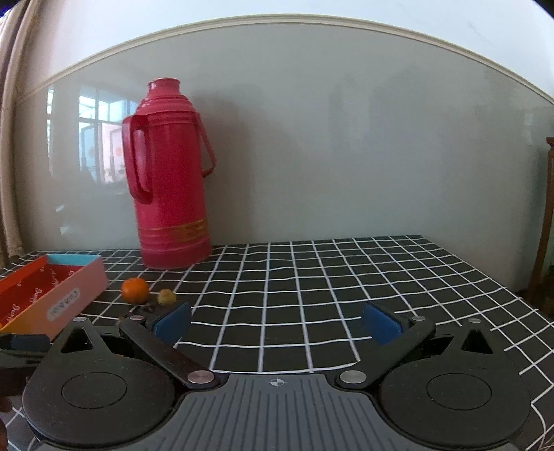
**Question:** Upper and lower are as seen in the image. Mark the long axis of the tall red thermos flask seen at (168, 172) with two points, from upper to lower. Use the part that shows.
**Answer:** (166, 77) and (179, 267)

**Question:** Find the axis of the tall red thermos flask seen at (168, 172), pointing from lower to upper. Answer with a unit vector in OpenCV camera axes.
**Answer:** x=-0.03, y=-0.97, z=-0.24

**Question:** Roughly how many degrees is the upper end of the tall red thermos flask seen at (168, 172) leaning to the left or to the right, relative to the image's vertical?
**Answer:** 4 degrees left

